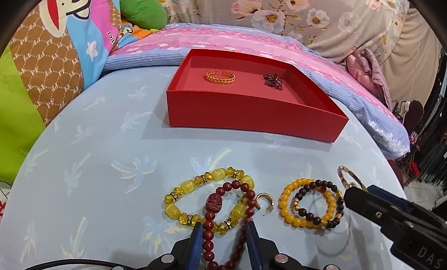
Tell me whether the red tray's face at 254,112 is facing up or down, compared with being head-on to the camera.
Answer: Down.
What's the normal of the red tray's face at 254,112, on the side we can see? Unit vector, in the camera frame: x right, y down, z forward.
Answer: [0.05, 0.67, -0.74]
